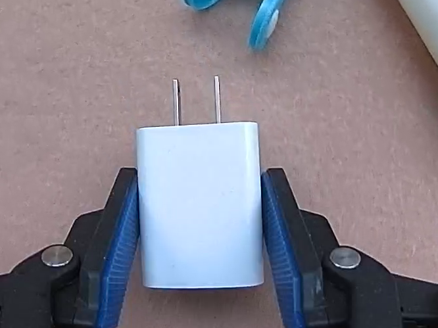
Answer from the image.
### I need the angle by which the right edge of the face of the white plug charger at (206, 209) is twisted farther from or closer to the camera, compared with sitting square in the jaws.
6° closer

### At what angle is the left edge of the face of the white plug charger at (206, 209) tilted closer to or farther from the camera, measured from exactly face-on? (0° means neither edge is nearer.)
5° farther

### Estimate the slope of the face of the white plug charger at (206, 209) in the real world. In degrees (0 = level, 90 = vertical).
5°

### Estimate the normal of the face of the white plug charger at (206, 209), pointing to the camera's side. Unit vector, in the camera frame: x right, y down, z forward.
(-0.05, -0.02, -1.00)

